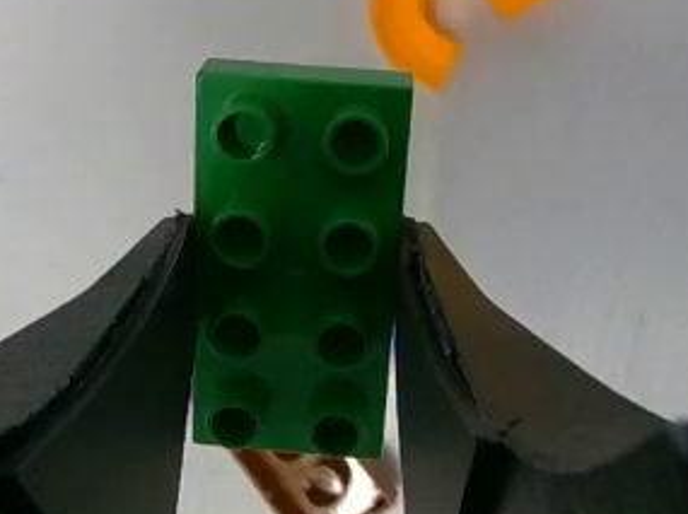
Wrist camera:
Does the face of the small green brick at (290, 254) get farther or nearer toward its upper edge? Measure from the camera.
nearer
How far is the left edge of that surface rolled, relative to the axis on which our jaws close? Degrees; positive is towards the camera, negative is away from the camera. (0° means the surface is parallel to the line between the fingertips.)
1
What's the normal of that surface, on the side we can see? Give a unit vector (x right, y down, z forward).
x=0.02, y=0.38, z=-0.92
